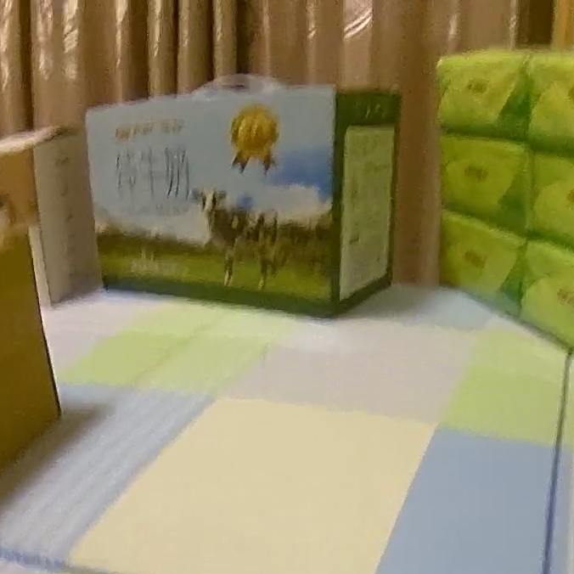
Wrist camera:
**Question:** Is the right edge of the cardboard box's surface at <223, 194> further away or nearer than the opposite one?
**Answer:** nearer

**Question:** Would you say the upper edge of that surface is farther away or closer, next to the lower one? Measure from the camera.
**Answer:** closer

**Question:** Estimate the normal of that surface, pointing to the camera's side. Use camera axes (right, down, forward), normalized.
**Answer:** (-0.51, 0.25, -0.82)

